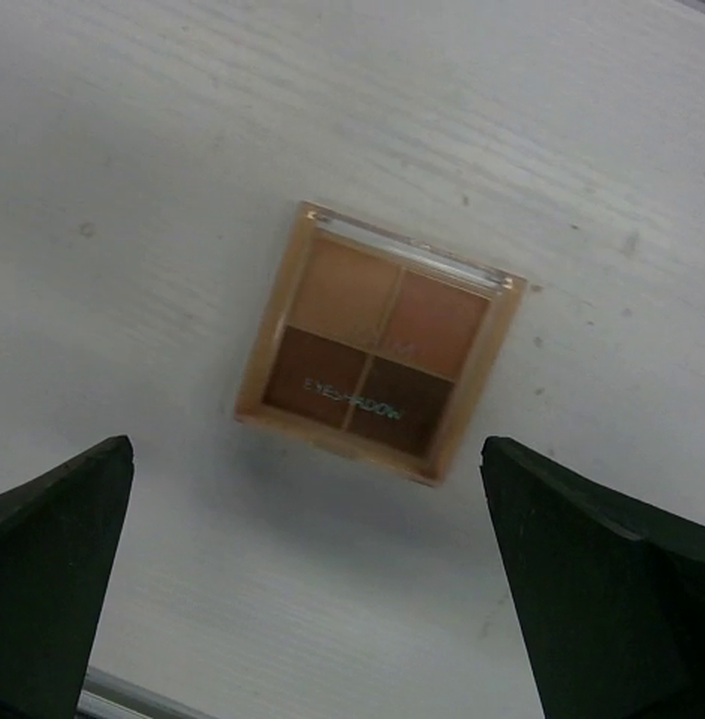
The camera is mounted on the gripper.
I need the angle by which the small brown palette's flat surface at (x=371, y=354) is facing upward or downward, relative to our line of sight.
10 deg down.
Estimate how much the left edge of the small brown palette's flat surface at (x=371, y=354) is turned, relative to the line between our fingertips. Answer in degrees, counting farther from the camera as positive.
3
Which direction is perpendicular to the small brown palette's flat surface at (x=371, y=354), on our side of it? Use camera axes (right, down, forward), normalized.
x=0.02, y=0.19, z=-0.98
